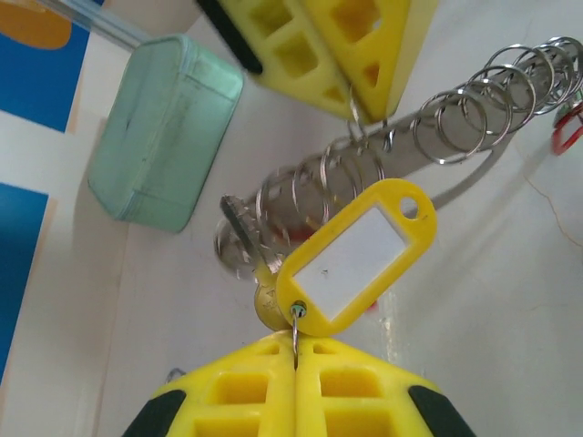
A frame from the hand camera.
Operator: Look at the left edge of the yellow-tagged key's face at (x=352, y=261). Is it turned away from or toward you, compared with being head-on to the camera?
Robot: toward me
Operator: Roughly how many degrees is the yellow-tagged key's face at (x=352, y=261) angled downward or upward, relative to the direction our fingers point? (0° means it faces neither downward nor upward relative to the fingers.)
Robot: 36° upward
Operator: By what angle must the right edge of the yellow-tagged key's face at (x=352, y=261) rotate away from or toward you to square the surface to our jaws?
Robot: turn it 8° toward me
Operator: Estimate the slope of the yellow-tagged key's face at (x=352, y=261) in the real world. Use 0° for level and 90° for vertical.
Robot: 52°
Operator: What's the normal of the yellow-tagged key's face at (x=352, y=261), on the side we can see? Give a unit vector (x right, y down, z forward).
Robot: [0.12, -0.19, -0.98]
